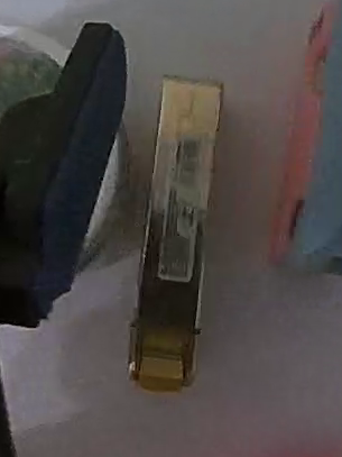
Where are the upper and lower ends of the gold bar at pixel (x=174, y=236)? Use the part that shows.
(x=192, y=79) and (x=158, y=391)

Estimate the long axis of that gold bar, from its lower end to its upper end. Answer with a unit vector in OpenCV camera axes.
(0.11, -0.99, 0.01)

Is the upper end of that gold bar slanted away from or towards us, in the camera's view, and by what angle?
0°.

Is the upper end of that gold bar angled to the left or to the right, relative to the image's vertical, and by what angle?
6° right.

